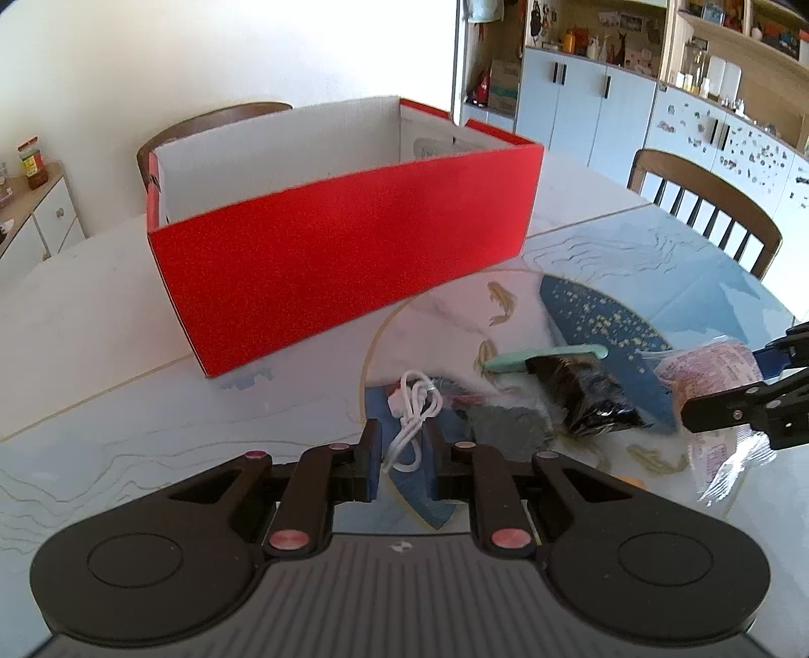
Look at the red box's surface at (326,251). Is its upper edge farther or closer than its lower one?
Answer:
Closer
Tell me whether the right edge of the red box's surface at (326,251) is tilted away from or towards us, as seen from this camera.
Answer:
Away
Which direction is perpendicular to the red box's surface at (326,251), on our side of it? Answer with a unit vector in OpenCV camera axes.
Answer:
[0.55, 0.63, -0.56]
